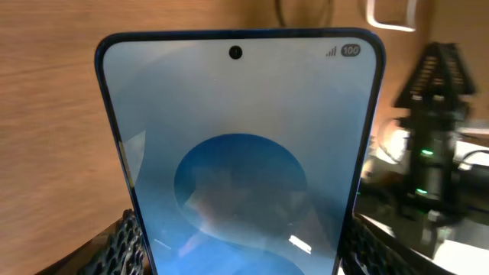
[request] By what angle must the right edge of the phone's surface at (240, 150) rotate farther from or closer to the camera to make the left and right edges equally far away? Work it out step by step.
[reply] Normal (right, down, forward): [-0.02, 0.39, -0.92]
Result: Turn it farther from the camera by 2°
